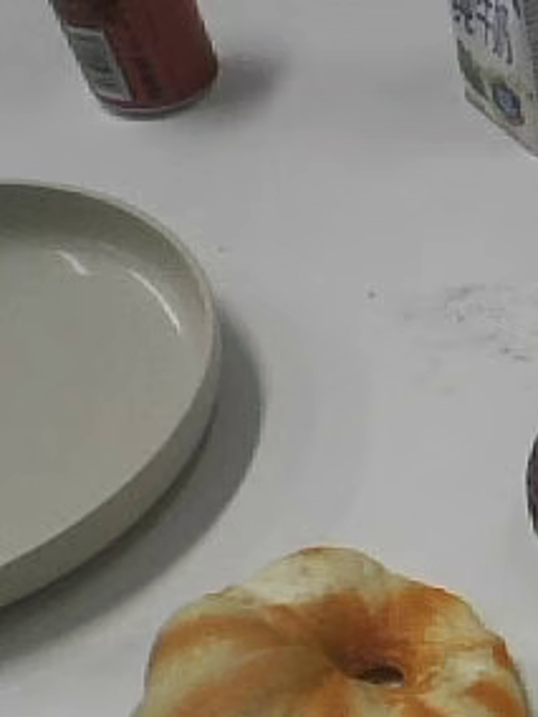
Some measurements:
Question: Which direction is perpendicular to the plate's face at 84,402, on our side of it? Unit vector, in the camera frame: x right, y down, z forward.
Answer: [-0.29, -0.69, -0.66]

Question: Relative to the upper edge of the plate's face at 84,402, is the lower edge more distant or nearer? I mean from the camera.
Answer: Nearer

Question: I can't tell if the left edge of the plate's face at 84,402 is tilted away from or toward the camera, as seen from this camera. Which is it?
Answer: Away from the camera

